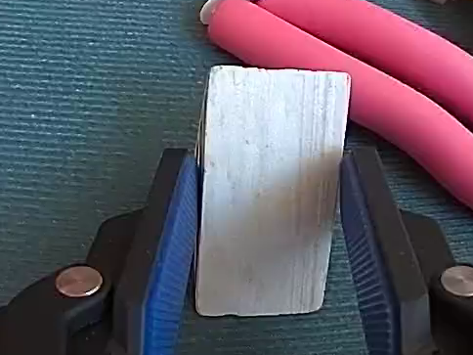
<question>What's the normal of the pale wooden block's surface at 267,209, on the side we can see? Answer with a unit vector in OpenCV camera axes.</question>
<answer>(0.08, 0.34, -0.94)</answer>
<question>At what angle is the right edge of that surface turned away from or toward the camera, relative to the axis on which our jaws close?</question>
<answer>Away from the camera by 7 degrees.</answer>
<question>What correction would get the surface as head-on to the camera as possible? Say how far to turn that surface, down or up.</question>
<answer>Turn it up by 23 degrees.</answer>
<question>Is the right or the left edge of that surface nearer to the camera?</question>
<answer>The left edge.</answer>
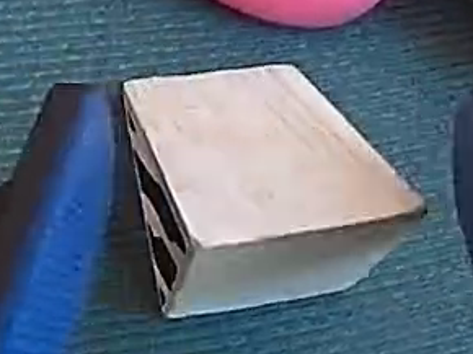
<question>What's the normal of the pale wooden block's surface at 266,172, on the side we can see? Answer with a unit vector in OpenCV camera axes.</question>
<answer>(0.08, -0.68, -0.73)</answer>
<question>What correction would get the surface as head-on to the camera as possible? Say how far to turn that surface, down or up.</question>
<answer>Turn it down by 43 degrees.</answer>
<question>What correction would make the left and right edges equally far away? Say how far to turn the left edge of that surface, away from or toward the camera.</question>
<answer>Turn it away from the camera by 8 degrees.</answer>
